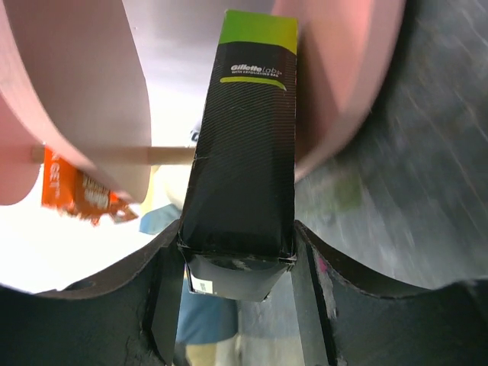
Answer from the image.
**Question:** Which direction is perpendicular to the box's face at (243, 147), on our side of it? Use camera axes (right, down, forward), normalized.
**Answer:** (0.02, -0.51, -0.86)

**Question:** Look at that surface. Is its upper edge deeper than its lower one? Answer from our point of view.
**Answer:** Yep.

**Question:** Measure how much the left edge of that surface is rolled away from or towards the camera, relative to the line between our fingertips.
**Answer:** Towards by 1°.

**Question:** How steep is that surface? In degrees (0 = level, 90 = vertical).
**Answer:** 83°.

